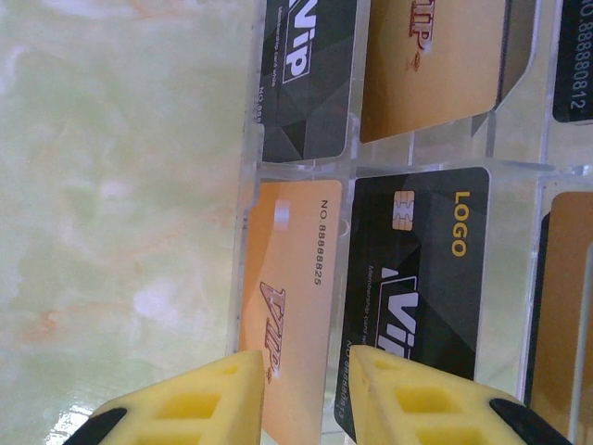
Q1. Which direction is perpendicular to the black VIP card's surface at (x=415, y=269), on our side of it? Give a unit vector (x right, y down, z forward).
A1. [-0.78, -0.05, -0.62]

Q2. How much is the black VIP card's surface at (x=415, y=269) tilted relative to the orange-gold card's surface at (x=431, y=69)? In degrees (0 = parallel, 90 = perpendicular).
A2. 15 degrees

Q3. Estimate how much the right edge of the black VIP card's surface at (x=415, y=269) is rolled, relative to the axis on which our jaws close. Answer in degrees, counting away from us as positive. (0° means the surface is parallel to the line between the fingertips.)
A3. -50

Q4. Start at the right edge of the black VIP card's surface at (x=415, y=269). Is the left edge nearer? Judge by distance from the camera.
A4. no

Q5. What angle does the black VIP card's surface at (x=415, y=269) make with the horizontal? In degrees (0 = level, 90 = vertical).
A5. 59 degrees

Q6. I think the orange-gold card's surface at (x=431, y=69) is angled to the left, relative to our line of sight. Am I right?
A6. yes

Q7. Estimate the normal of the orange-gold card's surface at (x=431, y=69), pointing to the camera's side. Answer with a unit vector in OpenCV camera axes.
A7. [-0.91, -0.06, -0.40]

